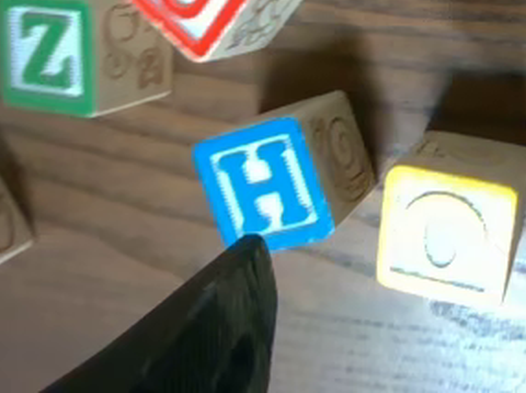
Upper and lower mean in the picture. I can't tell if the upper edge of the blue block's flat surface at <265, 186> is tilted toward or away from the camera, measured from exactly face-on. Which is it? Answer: Toward the camera
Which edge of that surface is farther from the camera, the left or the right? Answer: The left edge
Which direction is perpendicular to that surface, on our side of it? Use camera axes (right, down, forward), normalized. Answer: [-0.49, 0.35, -0.80]
